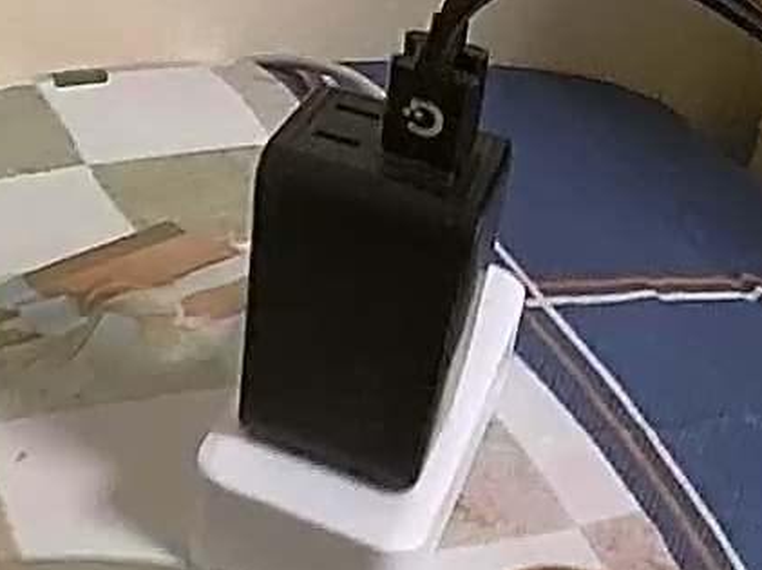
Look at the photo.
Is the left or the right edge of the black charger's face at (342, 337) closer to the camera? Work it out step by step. Normal (right, down, forward): [-0.25, 0.50, -0.83]
Result: Right
